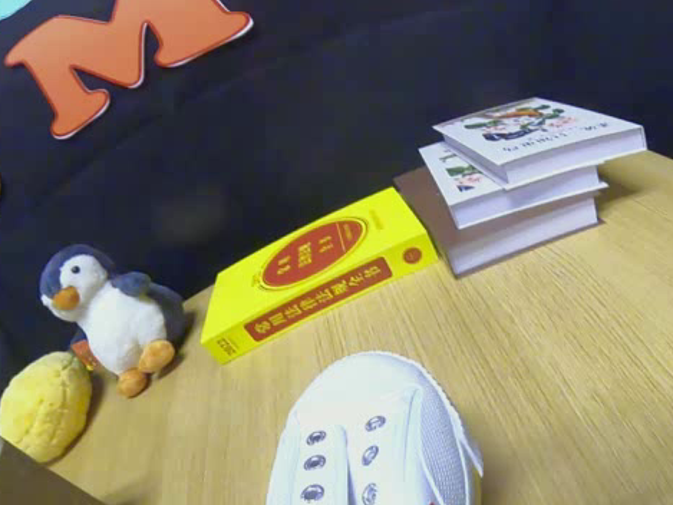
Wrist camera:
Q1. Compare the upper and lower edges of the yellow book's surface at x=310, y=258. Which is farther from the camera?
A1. the upper edge

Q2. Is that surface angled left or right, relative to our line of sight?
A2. left

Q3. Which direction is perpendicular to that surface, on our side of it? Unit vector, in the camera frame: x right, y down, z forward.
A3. x=-0.46, y=-0.79, z=-0.41

